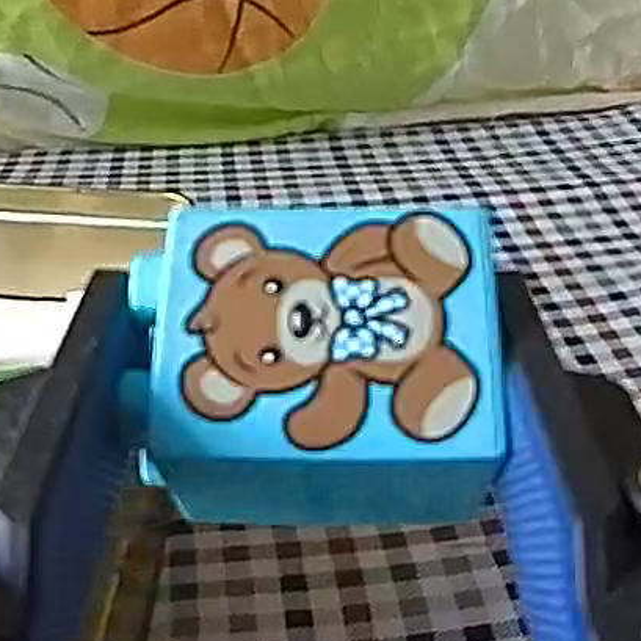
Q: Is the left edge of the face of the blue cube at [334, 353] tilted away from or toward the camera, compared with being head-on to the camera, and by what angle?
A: 1° away from the camera
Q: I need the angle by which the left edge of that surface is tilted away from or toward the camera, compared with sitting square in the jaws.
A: 4° away from the camera
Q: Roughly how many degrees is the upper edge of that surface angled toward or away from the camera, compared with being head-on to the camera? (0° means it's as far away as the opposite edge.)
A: 23° away from the camera
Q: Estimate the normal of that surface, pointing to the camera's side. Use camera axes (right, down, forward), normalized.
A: (-0.03, -0.41, -0.91)
